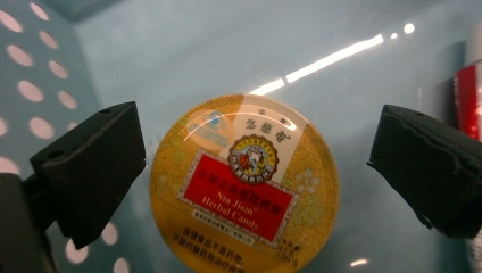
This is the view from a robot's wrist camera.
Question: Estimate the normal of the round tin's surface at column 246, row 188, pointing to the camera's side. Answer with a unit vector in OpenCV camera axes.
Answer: (-0.12, -0.07, -0.99)

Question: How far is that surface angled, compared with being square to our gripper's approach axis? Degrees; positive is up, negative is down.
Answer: 22

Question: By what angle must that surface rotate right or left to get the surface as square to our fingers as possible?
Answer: turn it right by 8 deg

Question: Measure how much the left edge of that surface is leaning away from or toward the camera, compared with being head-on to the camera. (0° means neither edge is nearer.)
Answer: away by 6 deg

